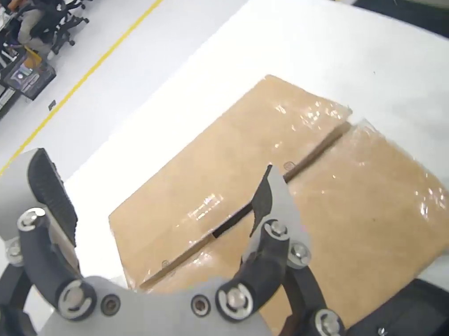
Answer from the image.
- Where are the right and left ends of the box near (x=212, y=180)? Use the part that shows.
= (x=319, y=83) and (x=115, y=264)
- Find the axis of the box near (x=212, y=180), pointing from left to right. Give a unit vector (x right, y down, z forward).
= [0.73, -0.68, 0.04]
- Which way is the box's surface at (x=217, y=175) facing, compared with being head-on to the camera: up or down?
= up
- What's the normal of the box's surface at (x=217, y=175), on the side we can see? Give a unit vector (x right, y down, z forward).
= [-0.25, -0.33, -0.91]
